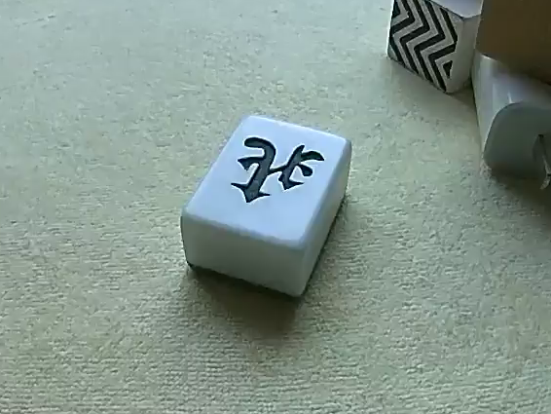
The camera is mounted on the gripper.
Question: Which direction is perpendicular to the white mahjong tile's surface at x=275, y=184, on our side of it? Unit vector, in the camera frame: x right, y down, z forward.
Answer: x=0.00, y=-0.65, z=-0.76

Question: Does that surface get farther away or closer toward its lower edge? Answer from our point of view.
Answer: closer

